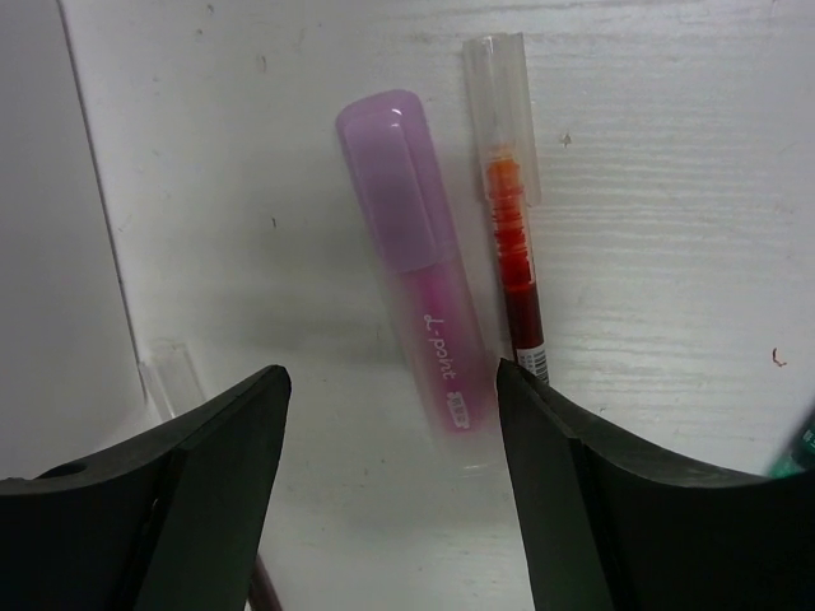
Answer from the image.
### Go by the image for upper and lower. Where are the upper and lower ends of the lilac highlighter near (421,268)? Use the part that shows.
(371,97) and (469,433)

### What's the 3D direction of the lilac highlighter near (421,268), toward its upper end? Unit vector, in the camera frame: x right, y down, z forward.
[-0.28, -0.91, -0.31]

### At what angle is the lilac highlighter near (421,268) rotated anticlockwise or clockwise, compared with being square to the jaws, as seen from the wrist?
18° anticlockwise

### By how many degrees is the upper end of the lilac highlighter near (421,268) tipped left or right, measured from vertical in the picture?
16° left

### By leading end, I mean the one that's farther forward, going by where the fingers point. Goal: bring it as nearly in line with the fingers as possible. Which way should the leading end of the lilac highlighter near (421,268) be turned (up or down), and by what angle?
turn it 59° down

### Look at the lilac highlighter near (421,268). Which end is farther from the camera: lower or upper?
lower

